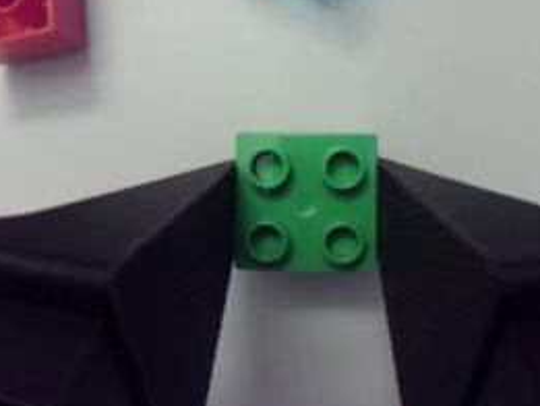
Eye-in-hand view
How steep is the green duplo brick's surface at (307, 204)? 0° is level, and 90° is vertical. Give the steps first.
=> Normal (right, down, forward): x=-0.07, y=0.18, z=-0.98
Up: x=-0.03, y=0.11, z=-0.99
Result: 5°
